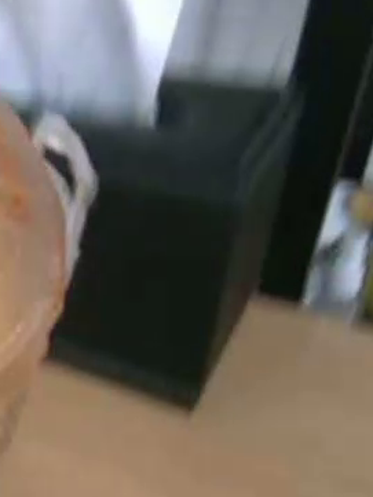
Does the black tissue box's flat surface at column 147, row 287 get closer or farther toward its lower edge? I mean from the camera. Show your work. Normal (right, down, forward): (-0.25, 0.35, -0.90)
Result: farther
